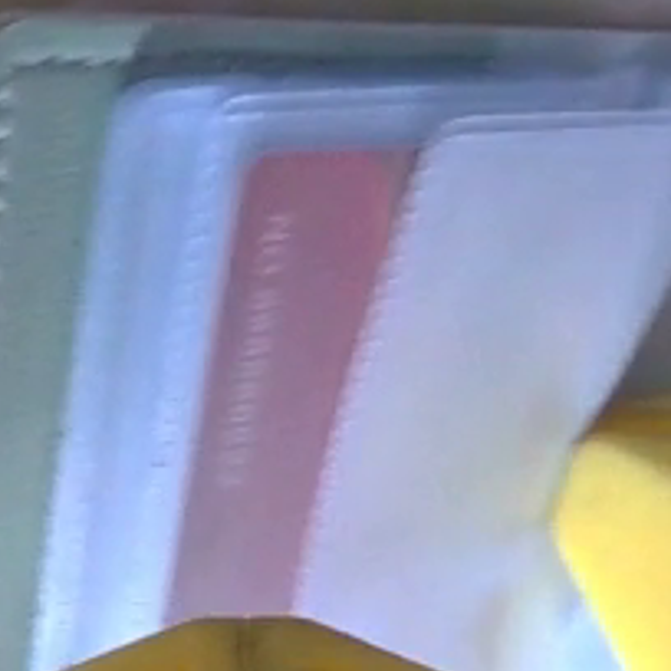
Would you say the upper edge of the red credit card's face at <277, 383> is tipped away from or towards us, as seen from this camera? towards us
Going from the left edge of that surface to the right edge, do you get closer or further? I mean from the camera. further
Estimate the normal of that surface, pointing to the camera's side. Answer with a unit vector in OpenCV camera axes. (0.61, 0.40, -0.68)
